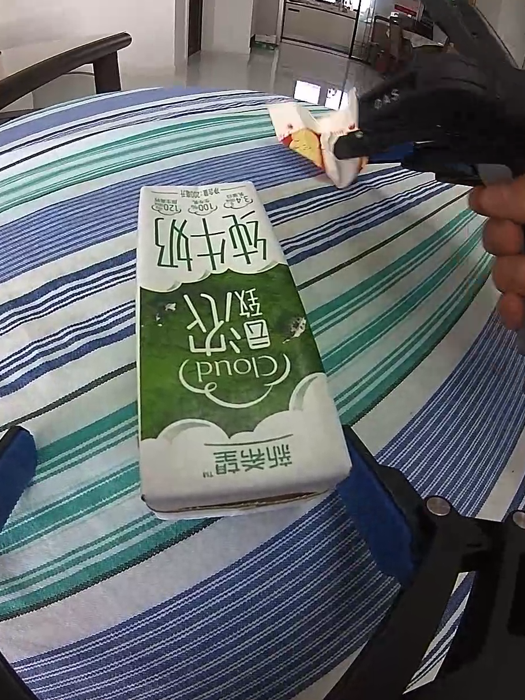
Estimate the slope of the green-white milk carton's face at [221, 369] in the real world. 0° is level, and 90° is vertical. 4°.
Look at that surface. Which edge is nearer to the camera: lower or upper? Lower.
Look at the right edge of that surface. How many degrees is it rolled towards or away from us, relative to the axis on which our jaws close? Towards by 3°.
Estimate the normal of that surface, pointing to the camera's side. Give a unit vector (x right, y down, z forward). [0.16, -0.52, -0.84]
